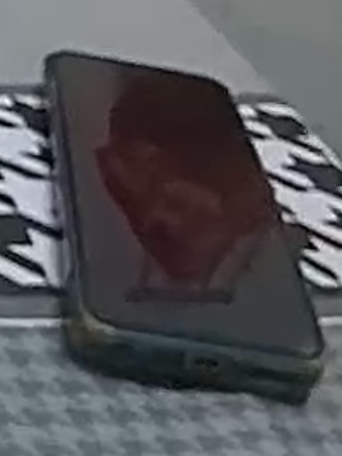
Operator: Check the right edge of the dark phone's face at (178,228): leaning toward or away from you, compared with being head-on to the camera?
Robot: Away.
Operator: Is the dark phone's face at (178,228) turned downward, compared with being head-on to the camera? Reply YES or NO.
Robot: NO
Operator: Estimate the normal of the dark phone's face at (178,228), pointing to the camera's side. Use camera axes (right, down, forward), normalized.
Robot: x=0.28, y=-0.81, z=-0.51
